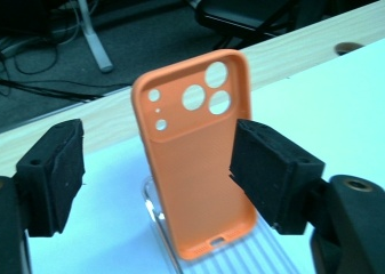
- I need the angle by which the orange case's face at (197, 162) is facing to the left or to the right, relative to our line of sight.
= Right by 29°.
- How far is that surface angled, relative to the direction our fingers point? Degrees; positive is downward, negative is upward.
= 2
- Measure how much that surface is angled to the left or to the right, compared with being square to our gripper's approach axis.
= Right by 15°.
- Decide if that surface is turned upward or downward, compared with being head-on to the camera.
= Down.
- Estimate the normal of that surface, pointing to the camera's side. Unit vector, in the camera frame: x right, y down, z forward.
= (0.43, 0.32, -0.85)
